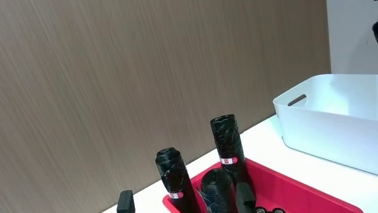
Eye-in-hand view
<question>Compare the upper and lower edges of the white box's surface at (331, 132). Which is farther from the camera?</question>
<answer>The lower edge.</answer>
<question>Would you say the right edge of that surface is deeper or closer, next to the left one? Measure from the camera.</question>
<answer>Closer.</answer>
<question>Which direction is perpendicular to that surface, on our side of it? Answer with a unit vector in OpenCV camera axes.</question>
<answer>[-0.79, 0.45, -0.41]</answer>
